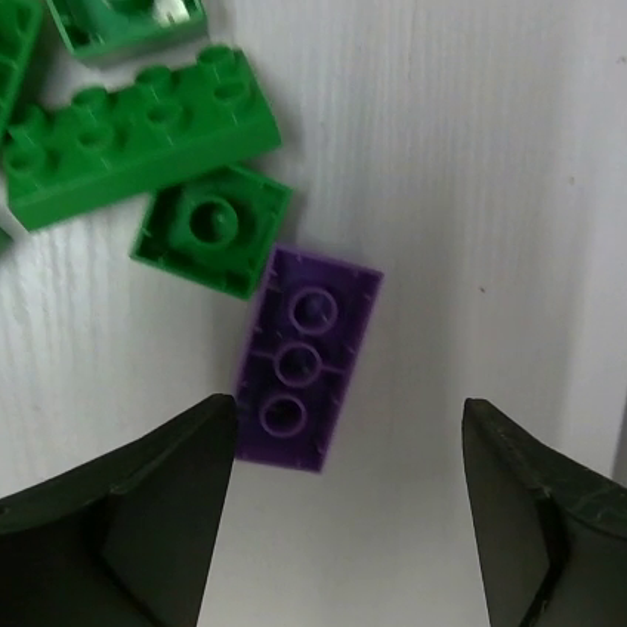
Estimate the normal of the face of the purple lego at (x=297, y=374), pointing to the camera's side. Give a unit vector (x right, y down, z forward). (0.14, 0.23, -0.96)
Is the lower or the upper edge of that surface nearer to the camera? the upper edge
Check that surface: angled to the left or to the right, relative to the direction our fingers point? to the right
